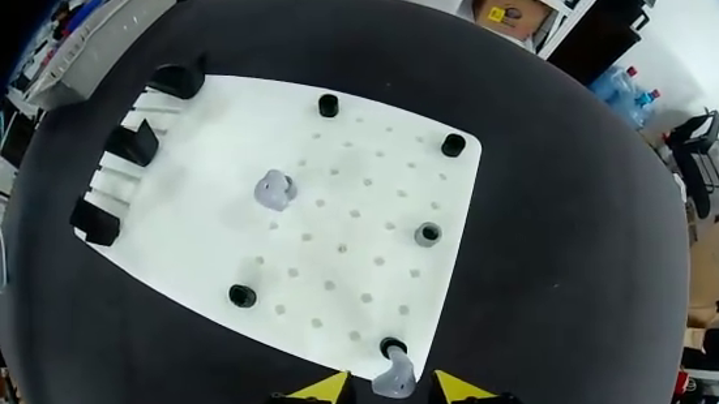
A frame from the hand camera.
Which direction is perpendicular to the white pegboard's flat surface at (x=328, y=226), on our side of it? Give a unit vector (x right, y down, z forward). [0.02, -0.36, -0.93]
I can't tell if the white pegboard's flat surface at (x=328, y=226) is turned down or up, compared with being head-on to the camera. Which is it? up
